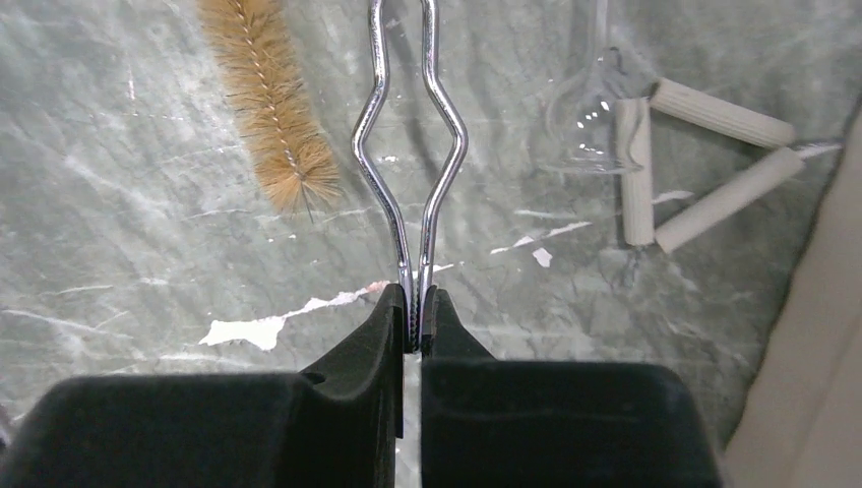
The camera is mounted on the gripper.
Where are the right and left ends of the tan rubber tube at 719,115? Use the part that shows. 792,141 and 654,92
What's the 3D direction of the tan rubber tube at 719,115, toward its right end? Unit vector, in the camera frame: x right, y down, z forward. (0.95, 0.29, 0.07)
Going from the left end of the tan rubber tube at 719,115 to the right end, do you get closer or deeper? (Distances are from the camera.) deeper
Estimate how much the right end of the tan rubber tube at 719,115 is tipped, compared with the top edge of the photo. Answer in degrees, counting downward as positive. 20
